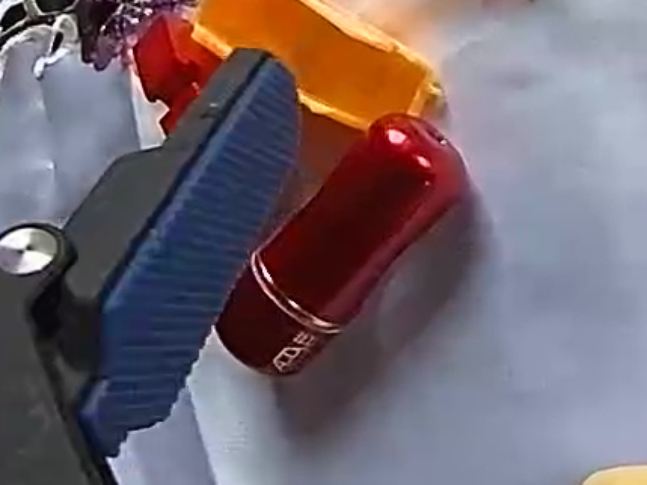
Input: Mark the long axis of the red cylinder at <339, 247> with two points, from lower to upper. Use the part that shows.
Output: <243, 363> and <436, 128>
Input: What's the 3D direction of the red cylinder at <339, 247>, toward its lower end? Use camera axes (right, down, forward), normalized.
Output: [-0.59, 0.74, 0.32]
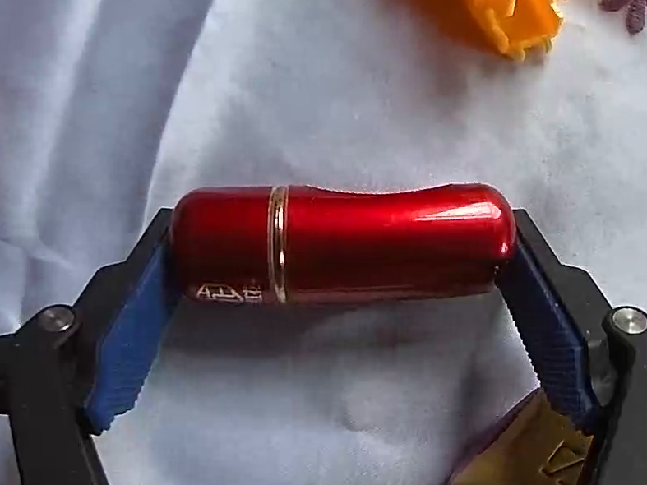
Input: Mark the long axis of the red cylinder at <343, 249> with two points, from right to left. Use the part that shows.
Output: <516, 233> and <170, 252>
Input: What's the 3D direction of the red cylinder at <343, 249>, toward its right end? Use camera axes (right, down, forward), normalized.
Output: [1.00, -0.05, -0.04]
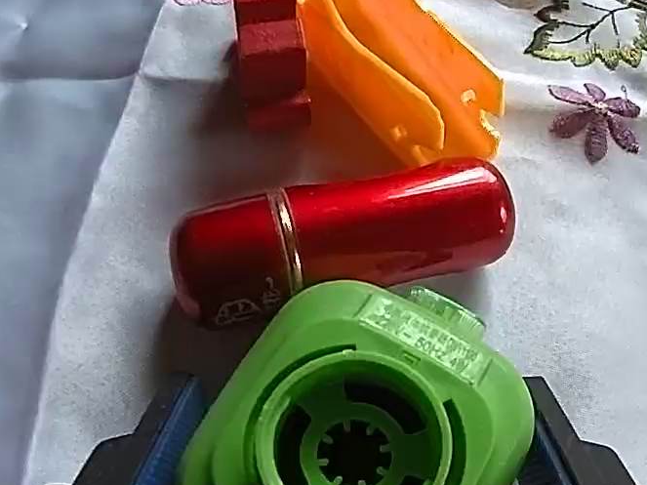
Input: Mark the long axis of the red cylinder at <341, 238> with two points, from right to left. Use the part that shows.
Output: <514, 204> and <169, 271>
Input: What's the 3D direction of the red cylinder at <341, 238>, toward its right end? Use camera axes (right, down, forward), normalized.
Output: [0.97, -0.19, 0.17]
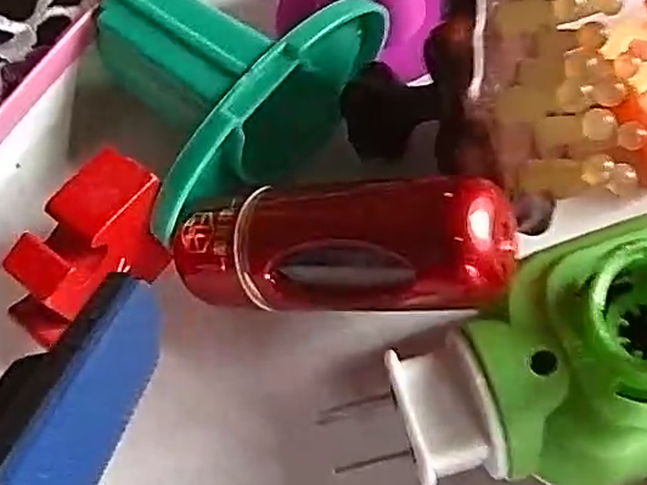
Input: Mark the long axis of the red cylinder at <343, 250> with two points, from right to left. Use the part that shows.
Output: <517, 242> and <170, 251>
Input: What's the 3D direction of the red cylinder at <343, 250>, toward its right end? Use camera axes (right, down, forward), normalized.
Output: [0.88, -0.03, -0.47]
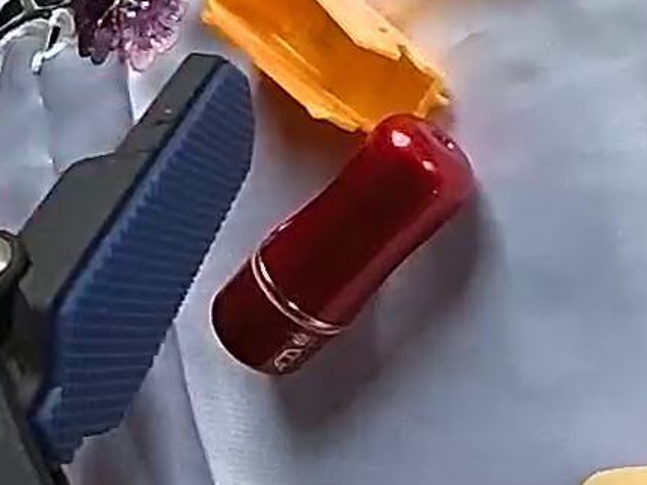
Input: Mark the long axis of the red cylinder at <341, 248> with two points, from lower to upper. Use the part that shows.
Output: <233, 356> and <448, 137>
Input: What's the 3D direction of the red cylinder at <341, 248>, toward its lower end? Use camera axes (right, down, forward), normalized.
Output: [-0.64, 0.68, 0.36]
